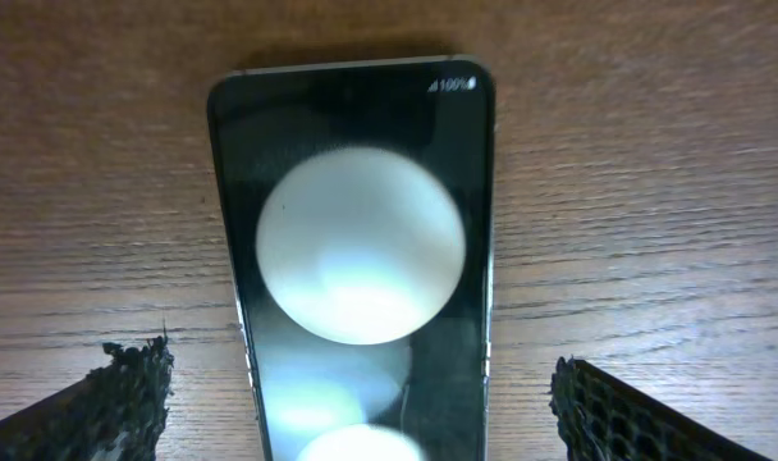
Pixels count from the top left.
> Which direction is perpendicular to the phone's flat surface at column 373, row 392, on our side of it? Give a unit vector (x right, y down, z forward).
(0.01, 0.32, -0.95)
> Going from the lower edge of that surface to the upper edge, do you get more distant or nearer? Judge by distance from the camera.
nearer
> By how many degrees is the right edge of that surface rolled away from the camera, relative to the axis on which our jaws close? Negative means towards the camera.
-2
